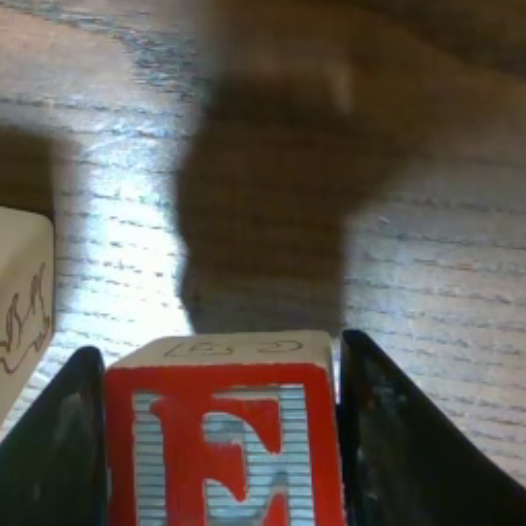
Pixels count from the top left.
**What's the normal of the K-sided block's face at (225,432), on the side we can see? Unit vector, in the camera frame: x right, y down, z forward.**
[-0.01, 0.10, -1.00]

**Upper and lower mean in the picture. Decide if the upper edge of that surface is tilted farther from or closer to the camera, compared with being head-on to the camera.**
closer

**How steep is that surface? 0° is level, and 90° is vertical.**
24°

